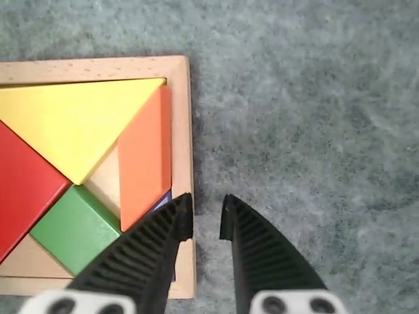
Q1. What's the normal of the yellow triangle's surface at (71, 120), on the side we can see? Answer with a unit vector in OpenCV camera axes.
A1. [-0.05, 0.17, -0.98]

